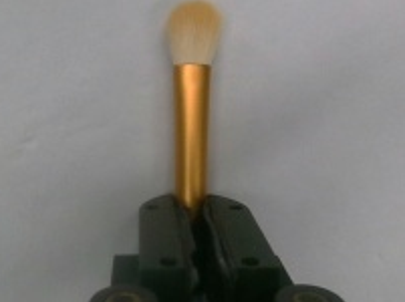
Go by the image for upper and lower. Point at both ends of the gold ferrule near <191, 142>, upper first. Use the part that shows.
<193, 65> and <190, 216>
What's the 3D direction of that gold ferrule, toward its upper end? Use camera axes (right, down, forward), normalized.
x=0.02, y=-0.99, z=-0.10
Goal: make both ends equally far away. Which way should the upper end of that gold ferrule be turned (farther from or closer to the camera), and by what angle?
Turn it 5 degrees farther from the camera.
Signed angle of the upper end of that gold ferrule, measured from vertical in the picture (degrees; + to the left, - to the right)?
-1
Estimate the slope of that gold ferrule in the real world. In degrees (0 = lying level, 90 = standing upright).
4 degrees.
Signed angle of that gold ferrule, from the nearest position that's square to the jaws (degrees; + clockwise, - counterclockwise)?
0
